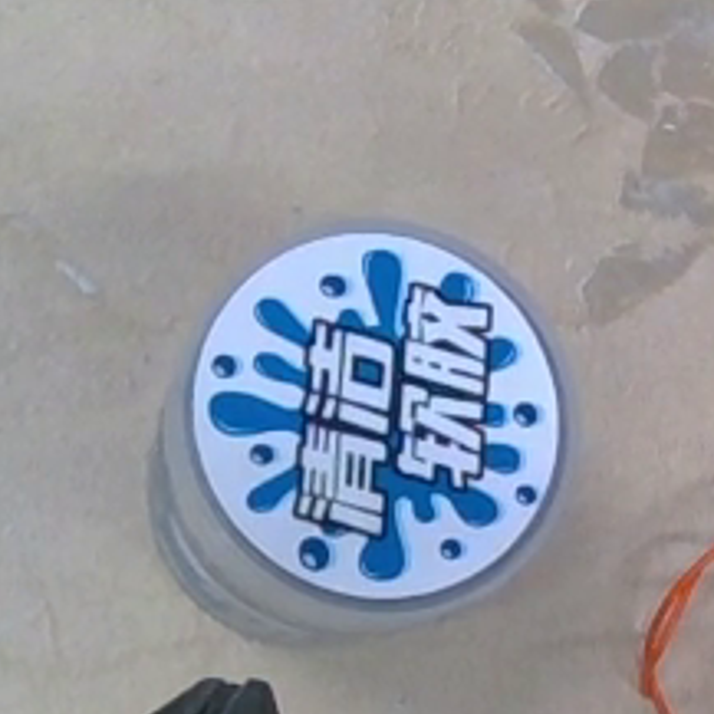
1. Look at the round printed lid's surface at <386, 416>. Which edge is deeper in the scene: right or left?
the right edge
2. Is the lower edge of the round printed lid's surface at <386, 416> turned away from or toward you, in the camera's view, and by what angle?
12° toward me
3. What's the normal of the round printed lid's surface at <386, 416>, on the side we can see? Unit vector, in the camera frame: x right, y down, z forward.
[0.19, -0.25, -0.95]
